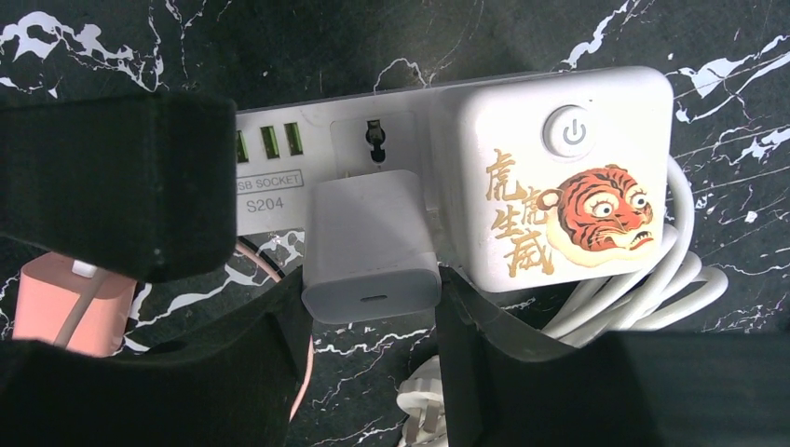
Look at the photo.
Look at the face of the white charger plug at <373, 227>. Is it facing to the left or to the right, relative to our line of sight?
to the left
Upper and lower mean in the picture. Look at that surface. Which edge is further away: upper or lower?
the upper edge
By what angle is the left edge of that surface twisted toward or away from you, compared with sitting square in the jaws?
away from me by 5°
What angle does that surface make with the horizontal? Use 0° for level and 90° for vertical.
63°
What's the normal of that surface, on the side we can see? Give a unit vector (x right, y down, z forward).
x=-0.09, y=-0.68, z=-0.73
